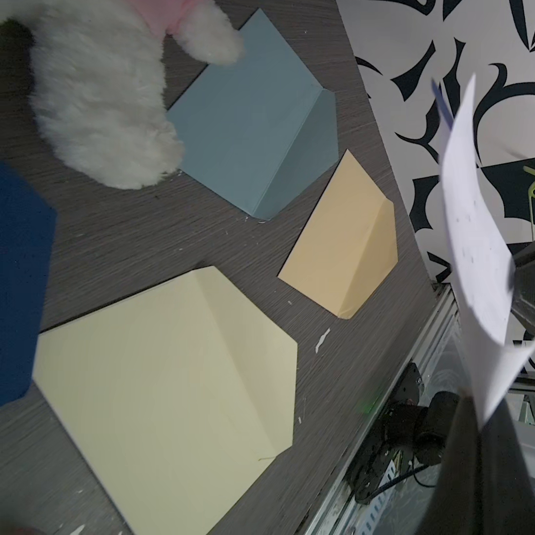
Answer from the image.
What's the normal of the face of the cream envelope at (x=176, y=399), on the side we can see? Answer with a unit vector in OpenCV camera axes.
(0.59, -0.04, -0.81)
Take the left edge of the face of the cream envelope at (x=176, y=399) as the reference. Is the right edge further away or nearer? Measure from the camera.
Further away.
